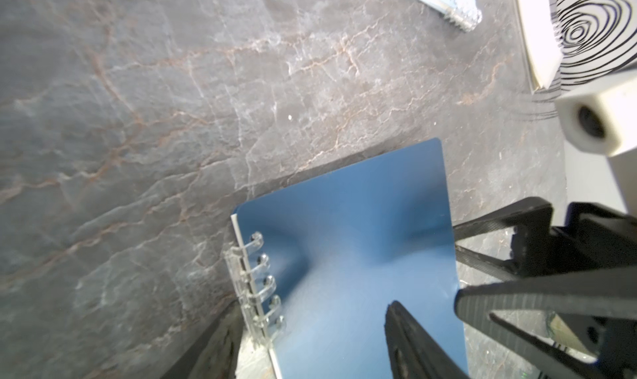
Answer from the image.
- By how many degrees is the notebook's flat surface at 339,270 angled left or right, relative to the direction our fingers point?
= right by 34 deg
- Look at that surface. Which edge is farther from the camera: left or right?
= right
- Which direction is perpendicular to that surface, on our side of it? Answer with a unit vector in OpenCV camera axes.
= x=0.52, y=0.01, z=-0.85
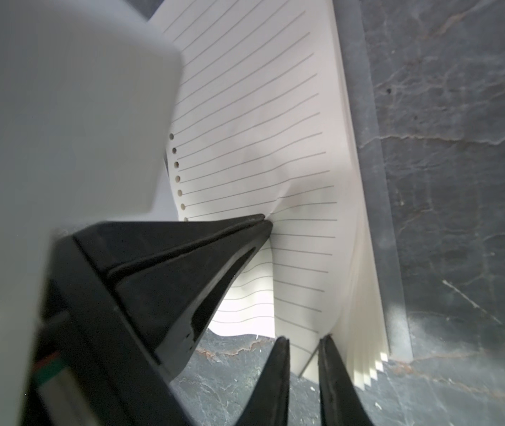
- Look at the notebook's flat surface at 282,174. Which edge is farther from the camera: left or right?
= left
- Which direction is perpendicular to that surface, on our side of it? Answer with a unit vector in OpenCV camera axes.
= x=-0.67, y=0.17, z=-0.72
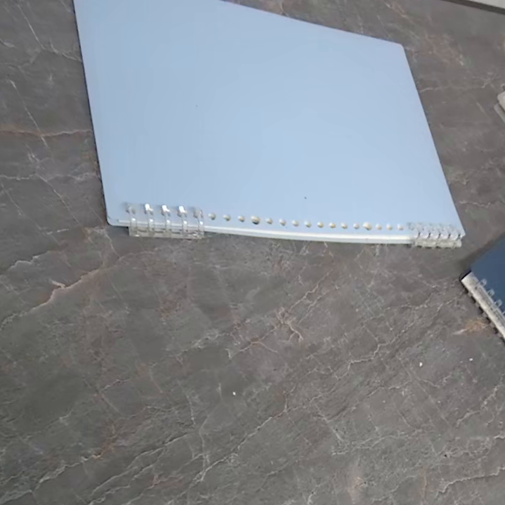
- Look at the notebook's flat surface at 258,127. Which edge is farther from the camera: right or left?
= right
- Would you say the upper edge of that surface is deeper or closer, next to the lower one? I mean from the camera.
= deeper
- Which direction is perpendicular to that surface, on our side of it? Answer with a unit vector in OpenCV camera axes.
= x=0.26, y=-0.57, z=-0.78
